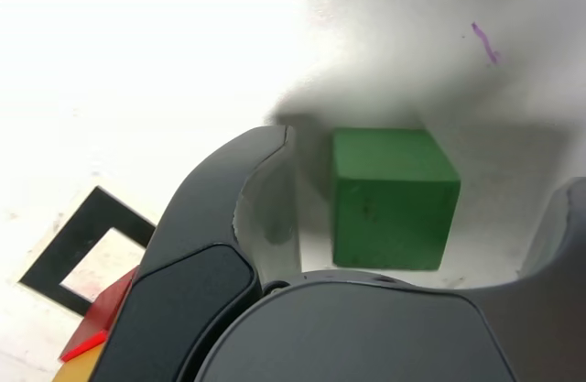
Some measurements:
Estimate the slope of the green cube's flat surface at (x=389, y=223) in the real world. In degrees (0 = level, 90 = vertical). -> 2°
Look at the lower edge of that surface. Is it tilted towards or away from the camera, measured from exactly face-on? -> away from the camera
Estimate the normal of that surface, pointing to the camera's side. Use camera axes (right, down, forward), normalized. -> x=-0.06, y=0.53, z=-0.85
